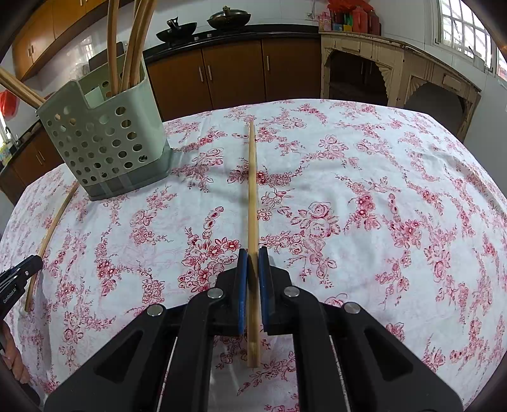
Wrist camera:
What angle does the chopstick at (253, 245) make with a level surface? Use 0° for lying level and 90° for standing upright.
2°
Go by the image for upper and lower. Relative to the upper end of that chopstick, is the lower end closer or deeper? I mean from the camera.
Closer
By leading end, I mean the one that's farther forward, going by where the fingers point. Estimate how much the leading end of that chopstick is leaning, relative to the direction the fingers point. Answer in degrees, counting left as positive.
1
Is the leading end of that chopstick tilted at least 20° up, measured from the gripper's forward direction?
Yes
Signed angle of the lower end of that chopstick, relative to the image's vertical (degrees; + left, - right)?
-1
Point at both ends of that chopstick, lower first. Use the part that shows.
(254, 367) and (252, 121)
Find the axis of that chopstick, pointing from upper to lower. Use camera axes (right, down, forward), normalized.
[0.01, 0.78, -0.63]
